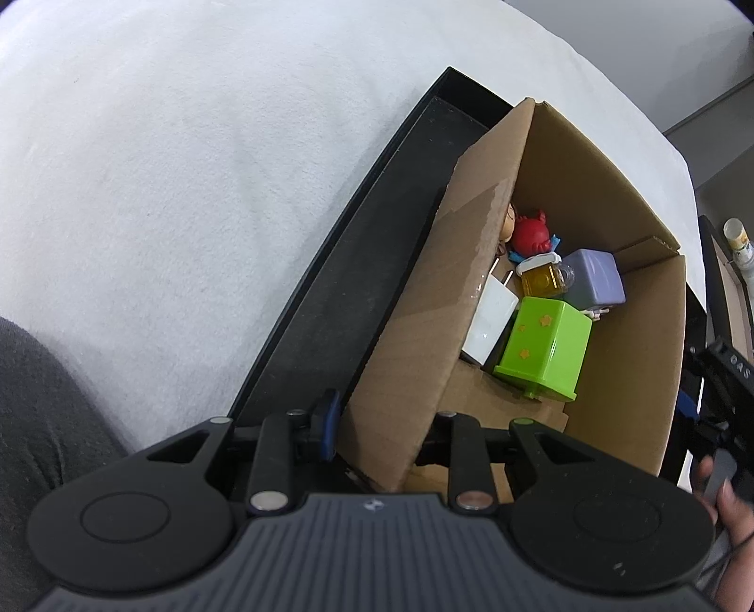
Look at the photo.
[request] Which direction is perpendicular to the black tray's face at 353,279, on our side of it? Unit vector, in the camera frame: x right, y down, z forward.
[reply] (0.29, -0.22, -0.93)
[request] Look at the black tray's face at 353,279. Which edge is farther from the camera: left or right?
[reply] Right.
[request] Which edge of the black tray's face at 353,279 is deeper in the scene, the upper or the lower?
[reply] Upper.
